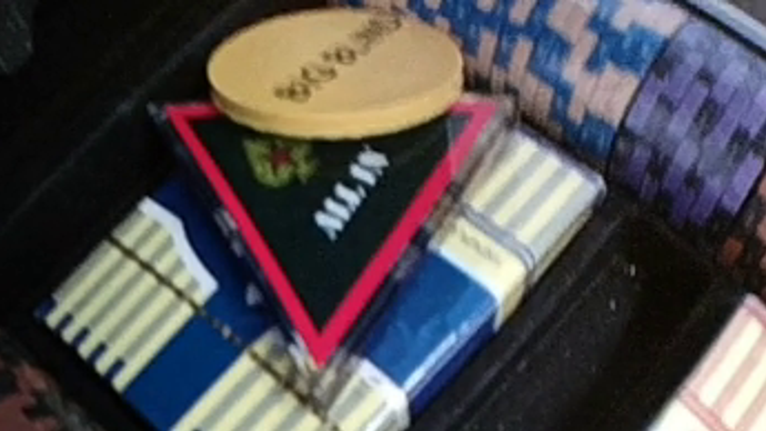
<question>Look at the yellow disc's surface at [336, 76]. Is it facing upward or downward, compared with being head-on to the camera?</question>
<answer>Upward</answer>
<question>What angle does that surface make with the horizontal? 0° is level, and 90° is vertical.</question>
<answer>16°</answer>
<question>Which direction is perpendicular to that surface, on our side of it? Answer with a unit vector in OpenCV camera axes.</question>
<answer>[0.01, -0.76, -0.65]</answer>
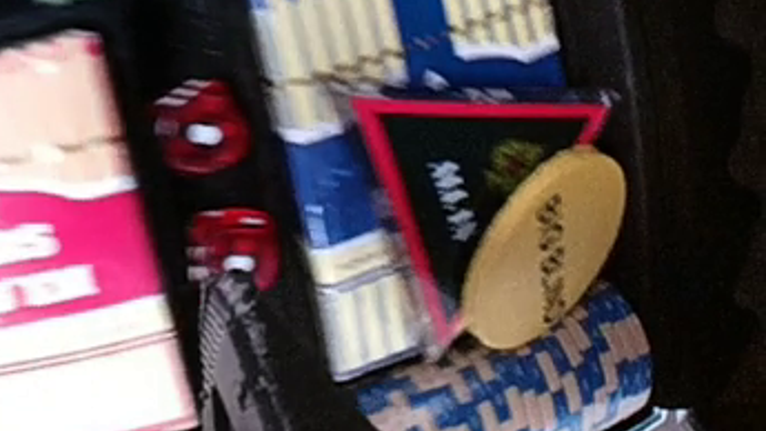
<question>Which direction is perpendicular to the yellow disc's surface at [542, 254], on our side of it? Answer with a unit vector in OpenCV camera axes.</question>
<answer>[0.53, 0.48, -0.69]</answer>
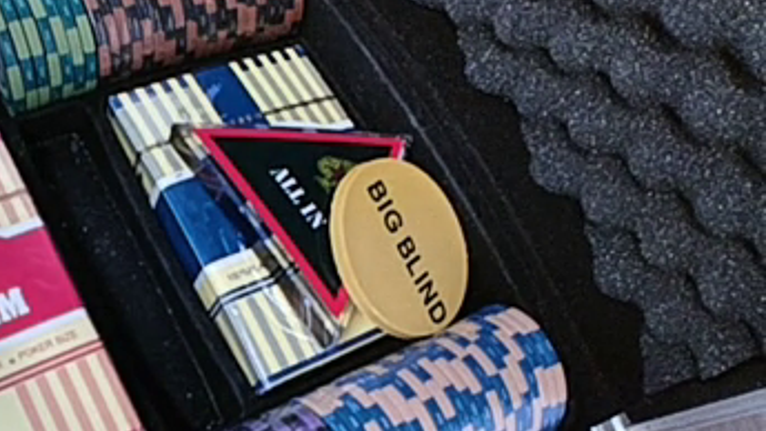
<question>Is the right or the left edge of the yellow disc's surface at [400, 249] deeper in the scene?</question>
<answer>The right edge</answer>
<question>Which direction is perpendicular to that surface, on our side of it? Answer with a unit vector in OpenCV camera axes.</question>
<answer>[0.67, -0.25, -0.70]</answer>
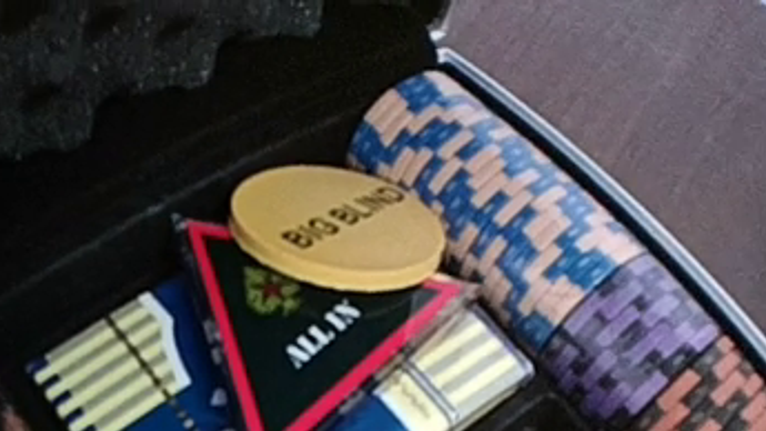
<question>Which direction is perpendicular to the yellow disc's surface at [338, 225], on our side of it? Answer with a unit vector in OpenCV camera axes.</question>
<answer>[0.22, -0.84, -0.49]</answer>
